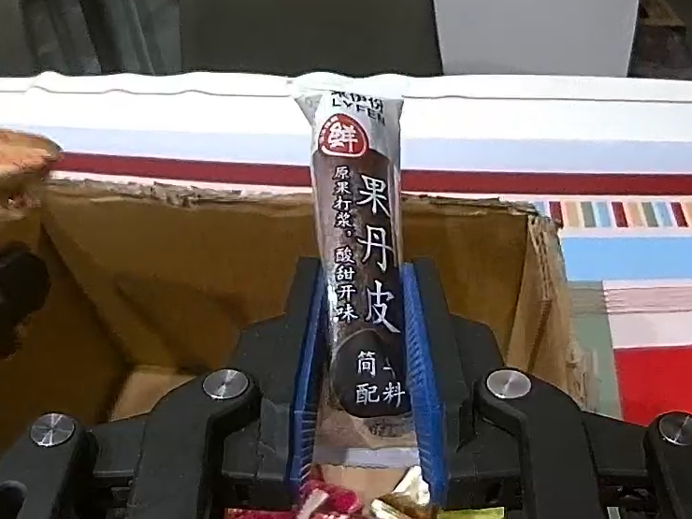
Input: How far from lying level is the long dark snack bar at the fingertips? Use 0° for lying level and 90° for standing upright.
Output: 19°
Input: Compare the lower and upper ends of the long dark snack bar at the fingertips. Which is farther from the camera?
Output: the upper end
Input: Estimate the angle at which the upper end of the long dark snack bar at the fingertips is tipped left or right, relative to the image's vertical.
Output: 3° left
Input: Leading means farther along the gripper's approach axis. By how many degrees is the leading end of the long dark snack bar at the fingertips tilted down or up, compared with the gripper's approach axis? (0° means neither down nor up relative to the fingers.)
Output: 38° up
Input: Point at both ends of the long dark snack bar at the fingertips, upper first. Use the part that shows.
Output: (354,88) and (369,417)
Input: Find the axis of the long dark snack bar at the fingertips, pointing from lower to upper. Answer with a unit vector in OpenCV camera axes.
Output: x=-0.03, y=-0.92, z=0.39
